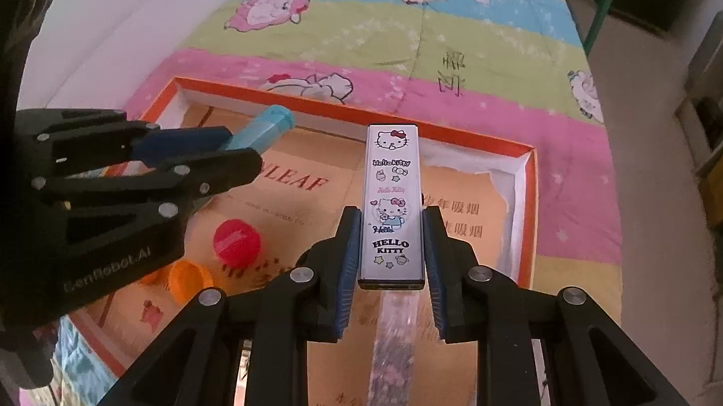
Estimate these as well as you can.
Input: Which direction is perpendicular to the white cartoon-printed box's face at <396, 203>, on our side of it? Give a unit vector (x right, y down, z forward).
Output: (-0.11, -0.46, -0.88)
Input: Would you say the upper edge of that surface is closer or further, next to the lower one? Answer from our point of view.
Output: further
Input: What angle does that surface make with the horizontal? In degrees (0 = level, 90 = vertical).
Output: 3 degrees
